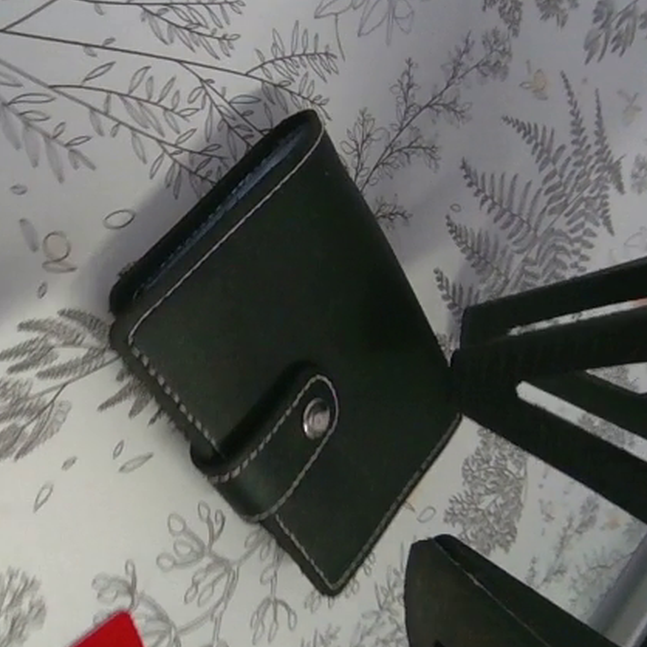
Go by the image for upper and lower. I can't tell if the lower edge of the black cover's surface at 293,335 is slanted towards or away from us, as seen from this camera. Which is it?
Away.
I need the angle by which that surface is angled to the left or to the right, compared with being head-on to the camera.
43° right.
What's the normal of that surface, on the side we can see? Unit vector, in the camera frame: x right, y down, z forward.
[0.71, 0.11, -0.70]
